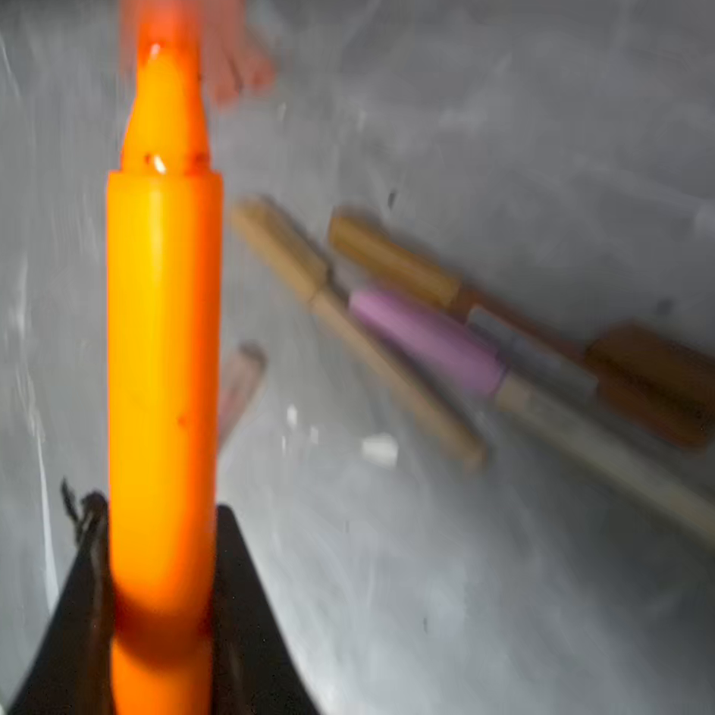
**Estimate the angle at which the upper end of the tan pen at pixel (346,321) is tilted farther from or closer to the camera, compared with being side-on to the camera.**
7° farther from the camera

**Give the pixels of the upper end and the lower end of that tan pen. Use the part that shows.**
(238,200) and (478,468)

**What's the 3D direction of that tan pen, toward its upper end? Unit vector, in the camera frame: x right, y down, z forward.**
[-0.66, -0.75, 0.06]

